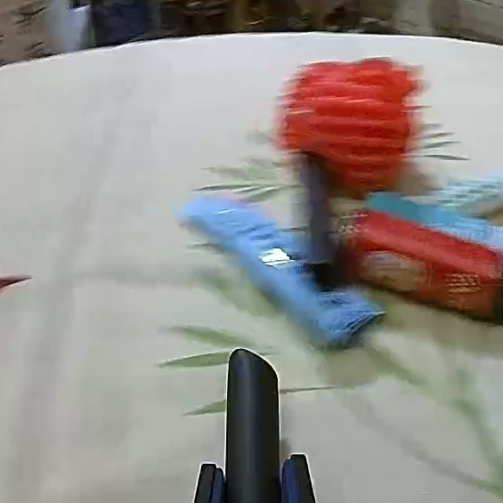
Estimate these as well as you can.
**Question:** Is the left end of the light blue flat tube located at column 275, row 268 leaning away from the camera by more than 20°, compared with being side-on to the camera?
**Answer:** yes

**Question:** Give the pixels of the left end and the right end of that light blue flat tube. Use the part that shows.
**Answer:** column 196, row 191 and column 353, row 346

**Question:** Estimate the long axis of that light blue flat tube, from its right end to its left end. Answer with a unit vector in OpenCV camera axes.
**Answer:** x=-0.53, y=-0.53, z=0.66

